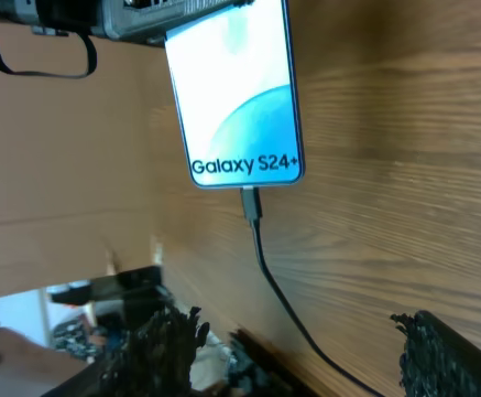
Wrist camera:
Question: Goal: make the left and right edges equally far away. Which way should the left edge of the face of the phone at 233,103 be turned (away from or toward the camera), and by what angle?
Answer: Turn it toward the camera by 26°

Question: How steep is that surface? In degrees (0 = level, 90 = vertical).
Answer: 36°

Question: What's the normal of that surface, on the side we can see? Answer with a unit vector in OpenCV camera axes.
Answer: x=-0.42, y=0.29, z=-0.86

